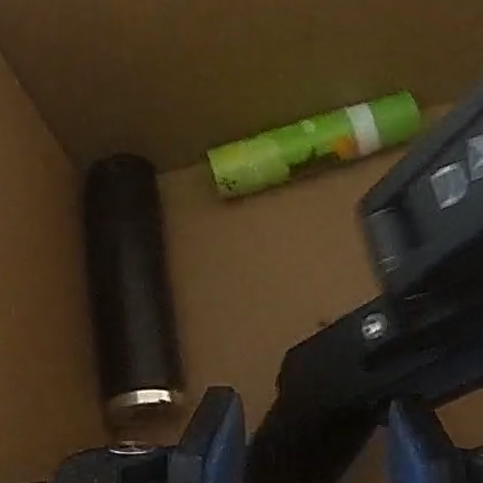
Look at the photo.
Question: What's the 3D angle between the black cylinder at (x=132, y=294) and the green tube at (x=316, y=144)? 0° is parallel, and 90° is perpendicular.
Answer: 83 degrees.

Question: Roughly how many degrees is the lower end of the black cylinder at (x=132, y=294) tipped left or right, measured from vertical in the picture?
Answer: 7 degrees right.

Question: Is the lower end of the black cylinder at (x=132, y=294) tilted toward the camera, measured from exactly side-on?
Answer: Yes.

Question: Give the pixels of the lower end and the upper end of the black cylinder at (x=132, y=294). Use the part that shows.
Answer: (x=151, y=433) and (x=116, y=154)

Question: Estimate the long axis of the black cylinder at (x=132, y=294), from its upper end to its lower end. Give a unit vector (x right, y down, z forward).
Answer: [0.16, 0.86, -0.49]

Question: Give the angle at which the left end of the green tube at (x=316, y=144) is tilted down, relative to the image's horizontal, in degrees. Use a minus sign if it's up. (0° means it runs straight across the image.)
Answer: 18

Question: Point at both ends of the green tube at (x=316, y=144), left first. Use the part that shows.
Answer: (x=210, y=179) and (x=421, y=110)

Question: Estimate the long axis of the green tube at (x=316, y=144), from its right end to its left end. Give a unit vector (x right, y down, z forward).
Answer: [-0.95, 0.32, -0.01]

